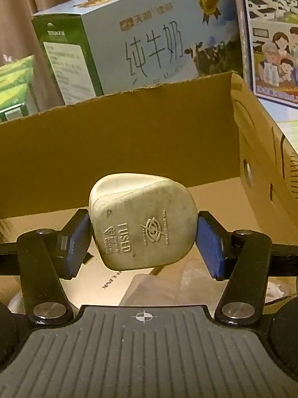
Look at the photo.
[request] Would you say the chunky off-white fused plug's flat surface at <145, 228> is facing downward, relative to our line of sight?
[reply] yes
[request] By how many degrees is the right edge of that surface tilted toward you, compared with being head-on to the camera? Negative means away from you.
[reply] -7
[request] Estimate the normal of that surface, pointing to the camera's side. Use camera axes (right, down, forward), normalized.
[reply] [0.12, 0.26, -0.96]
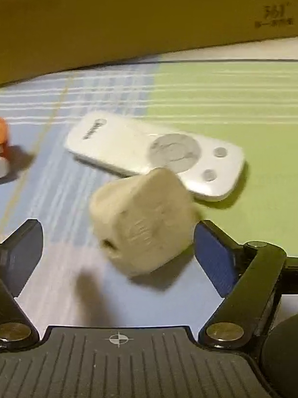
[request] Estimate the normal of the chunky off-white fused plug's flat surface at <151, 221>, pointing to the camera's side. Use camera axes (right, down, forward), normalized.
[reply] [0.54, 0.16, -0.83]
